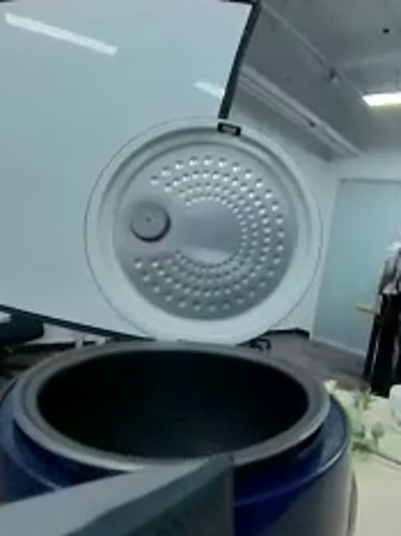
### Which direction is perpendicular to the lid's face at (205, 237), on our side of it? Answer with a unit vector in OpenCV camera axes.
(-0.02, -0.01, -1.00)

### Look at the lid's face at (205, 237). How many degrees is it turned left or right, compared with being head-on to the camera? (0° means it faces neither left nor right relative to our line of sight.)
0°.

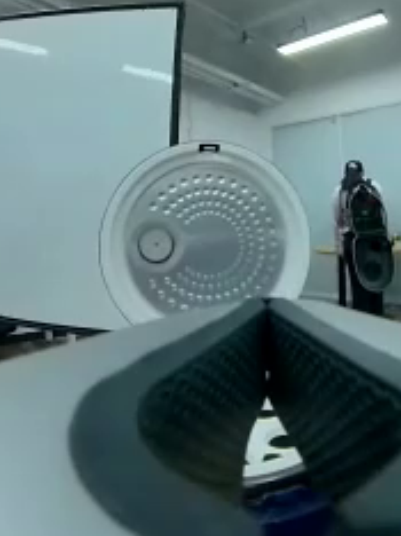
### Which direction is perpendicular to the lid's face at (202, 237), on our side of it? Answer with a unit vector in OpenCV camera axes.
(0.12, 0.08, -0.99)

